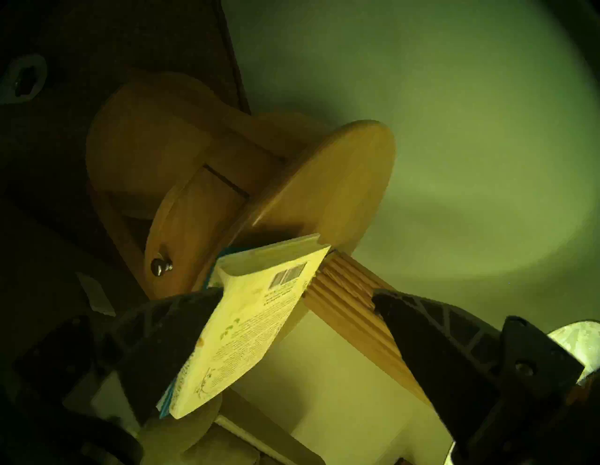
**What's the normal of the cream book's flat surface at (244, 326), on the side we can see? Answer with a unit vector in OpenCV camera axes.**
[0.73, 0.54, -0.41]

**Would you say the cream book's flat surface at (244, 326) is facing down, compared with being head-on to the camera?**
Yep

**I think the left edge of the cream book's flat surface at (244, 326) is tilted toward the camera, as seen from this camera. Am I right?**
Yep

